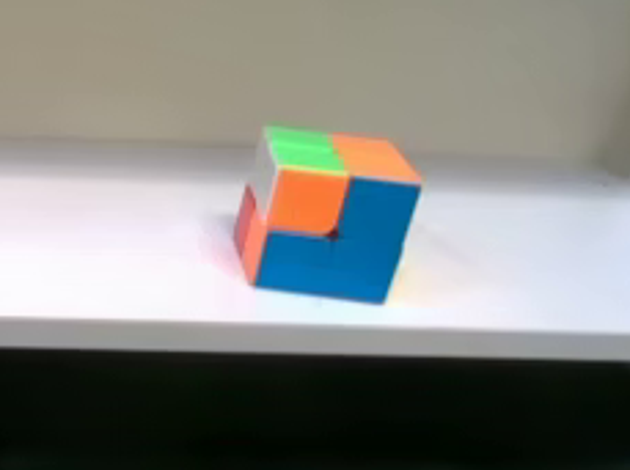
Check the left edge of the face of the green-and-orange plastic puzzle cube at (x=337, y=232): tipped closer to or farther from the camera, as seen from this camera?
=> closer
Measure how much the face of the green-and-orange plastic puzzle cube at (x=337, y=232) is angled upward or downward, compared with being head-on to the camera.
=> down by 22°
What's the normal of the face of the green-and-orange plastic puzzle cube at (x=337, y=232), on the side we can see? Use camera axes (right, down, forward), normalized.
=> [0.21, 0.36, -0.91]
